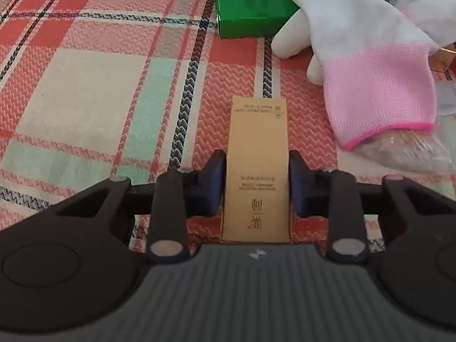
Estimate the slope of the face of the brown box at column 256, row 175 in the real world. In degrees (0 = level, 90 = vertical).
4°.
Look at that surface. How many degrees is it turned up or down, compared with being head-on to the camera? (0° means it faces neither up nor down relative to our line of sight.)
23° up.
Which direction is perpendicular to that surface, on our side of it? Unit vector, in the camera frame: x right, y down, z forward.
x=-0.05, y=-0.40, z=-0.92
